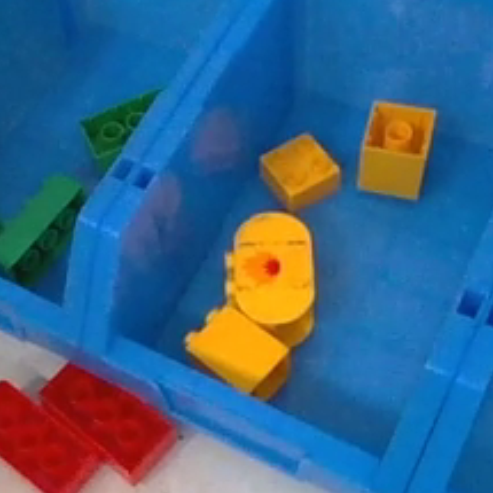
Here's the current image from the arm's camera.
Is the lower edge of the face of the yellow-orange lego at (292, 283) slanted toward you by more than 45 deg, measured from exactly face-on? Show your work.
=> Normal (right, down, forward): (-0.09, -0.53, -0.85)
Result: nope
